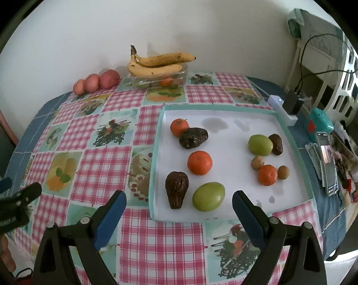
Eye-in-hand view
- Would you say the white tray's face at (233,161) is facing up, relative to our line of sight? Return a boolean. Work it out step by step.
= Normal (right, down, forward): (-0.03, -0.62, -0.78)
Result: True
